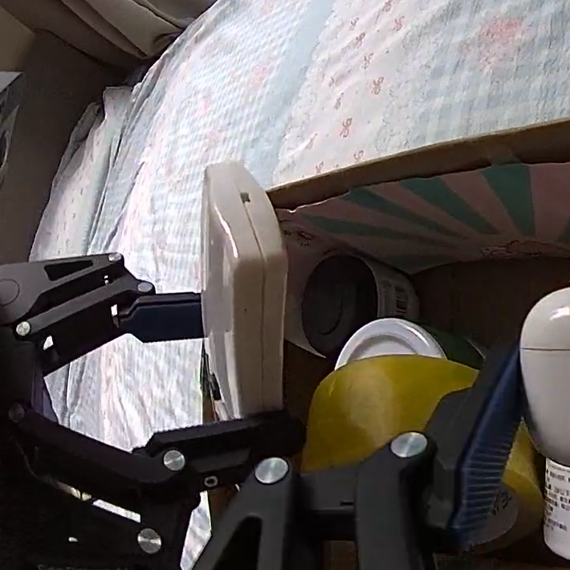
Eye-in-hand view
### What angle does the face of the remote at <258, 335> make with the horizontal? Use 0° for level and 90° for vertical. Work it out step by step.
Normal (right, down, forward): x=0.13, y=0.55, z=-0.82
Up: x=-0.82, y=-0.21, z=-0.52
Result: 78°.

